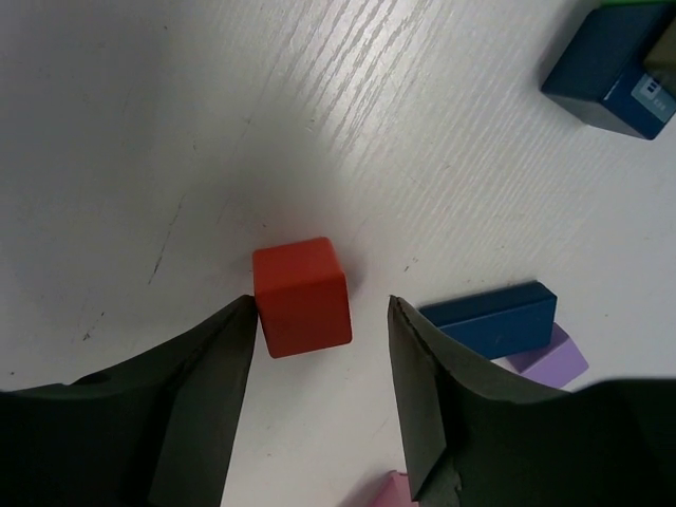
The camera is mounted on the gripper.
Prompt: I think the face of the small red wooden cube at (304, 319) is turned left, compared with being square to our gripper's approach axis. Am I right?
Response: no

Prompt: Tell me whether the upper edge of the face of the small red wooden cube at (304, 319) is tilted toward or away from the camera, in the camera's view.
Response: toward

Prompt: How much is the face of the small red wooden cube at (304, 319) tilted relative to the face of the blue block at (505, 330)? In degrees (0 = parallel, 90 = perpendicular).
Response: 2°

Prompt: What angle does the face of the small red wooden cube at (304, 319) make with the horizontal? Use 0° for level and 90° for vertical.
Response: 1°

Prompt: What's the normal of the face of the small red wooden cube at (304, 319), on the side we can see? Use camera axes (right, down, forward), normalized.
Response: (0.19, 0.45, -0.87)

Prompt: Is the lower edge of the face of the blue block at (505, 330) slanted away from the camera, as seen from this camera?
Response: yes

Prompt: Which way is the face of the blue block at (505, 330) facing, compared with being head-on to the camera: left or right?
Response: right

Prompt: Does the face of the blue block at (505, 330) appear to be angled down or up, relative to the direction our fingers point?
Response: up

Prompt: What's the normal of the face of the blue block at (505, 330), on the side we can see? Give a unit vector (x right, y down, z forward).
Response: (0.20, 0.41, -0.89)

